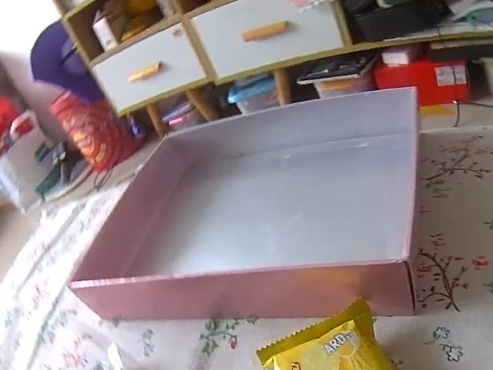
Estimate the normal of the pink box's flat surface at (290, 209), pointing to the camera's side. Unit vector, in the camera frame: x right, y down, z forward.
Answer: x=-0.39, y=-0.76, z=-0.52
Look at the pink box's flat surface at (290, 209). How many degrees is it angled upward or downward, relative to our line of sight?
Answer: Up by 50°.
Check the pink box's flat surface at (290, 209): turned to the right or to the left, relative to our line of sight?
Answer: Left.
